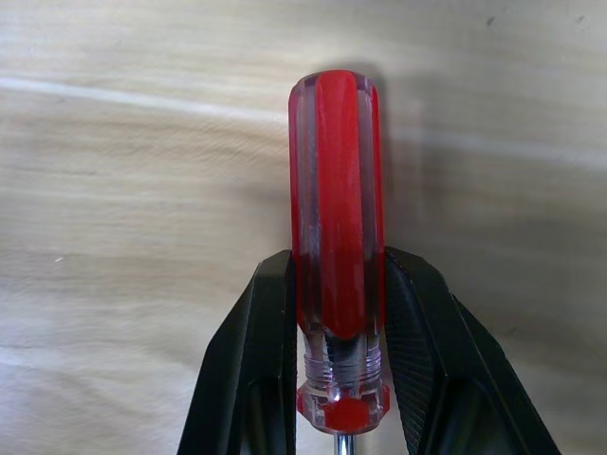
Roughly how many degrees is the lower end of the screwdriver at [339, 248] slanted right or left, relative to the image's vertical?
1 degree right

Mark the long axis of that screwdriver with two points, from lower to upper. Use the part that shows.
[343, 434] and [335, 70]

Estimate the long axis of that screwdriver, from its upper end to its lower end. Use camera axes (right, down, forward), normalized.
[0.03, 1.00, 0.03]

